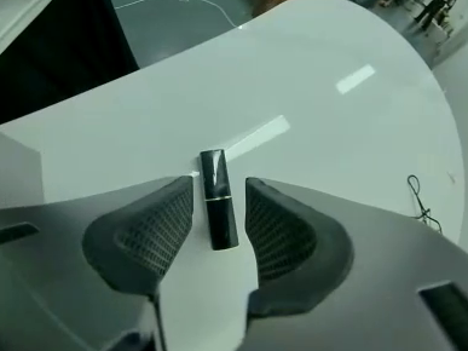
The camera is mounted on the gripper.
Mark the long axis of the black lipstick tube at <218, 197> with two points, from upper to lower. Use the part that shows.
<211, 149> and <225, 249>
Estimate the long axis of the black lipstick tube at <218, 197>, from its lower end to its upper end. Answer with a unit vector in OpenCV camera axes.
[-0.16, -0.99, -0.06]
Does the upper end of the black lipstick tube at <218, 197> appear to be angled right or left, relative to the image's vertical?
Left
